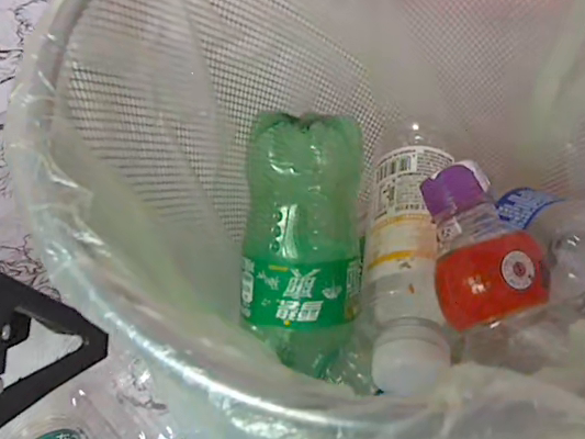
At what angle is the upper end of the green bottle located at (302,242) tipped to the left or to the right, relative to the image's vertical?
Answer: 0°.
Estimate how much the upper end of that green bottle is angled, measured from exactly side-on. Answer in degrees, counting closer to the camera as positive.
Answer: 2
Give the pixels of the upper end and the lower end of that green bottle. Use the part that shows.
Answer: (302,113) and (301,377)
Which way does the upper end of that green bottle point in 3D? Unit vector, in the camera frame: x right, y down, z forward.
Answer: [0.00, -1.00, 0.00]
